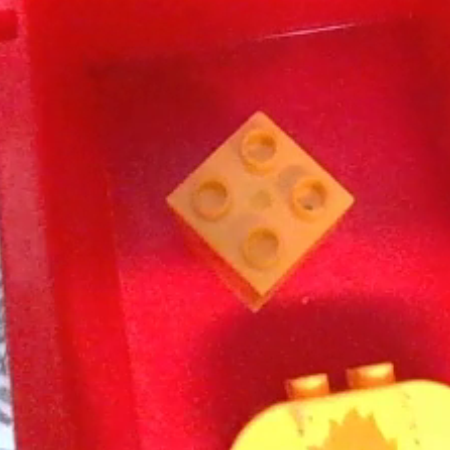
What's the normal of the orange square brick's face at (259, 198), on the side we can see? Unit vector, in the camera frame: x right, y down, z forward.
(-0.01, -0.20, -0.98)
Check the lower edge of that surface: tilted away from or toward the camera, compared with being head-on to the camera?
Toward.
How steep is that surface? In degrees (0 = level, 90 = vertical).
1°.
